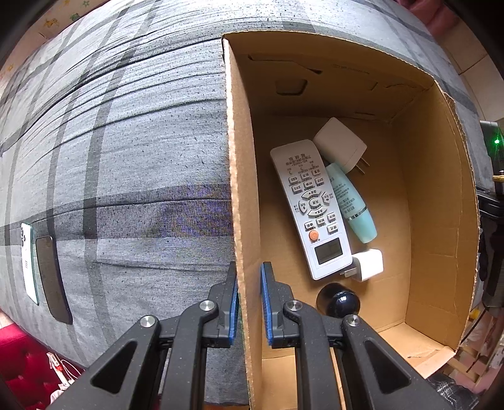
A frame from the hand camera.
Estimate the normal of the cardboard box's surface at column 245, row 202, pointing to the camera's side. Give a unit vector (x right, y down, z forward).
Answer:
(0.97, -0.10, -0.24)
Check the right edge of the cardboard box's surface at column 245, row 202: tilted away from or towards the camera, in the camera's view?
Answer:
Away
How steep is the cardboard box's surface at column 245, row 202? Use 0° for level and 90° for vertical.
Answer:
75°
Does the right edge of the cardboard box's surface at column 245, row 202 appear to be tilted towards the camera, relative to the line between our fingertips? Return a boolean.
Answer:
False
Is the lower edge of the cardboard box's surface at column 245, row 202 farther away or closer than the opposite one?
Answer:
Closer
